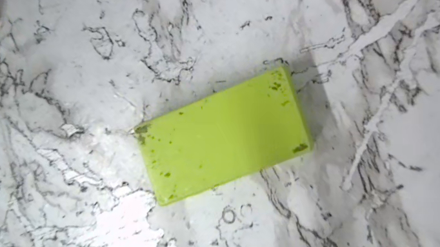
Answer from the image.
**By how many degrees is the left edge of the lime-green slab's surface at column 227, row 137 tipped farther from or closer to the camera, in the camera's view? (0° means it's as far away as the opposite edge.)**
Farther by 14°

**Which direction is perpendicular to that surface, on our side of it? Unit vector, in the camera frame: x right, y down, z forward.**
[-0.26, 0.10, -0.96]

